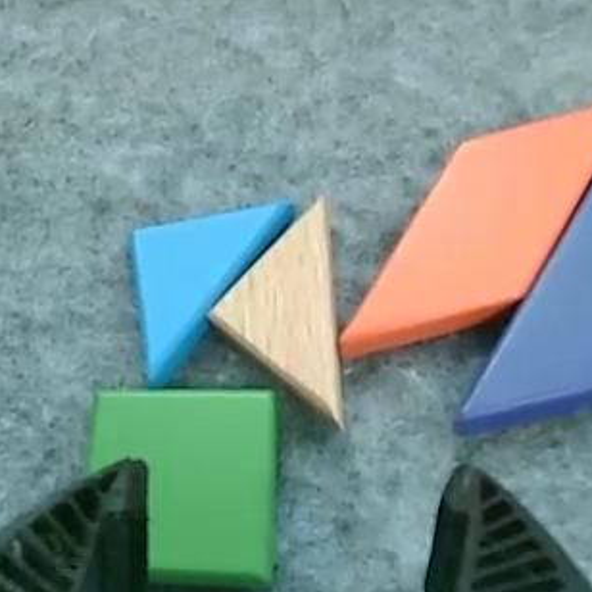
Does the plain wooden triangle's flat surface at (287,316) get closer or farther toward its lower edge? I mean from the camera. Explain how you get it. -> Normal (right, down, forward): (-0.13, -0.43, -0.89)
Result: closer
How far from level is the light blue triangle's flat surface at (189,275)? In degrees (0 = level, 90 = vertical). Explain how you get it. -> Normal (right, down, forward): (-0.06, -0.41, -0.91)
Up: (-0.10, -0.42, -0.90)
Result: 2 degrees
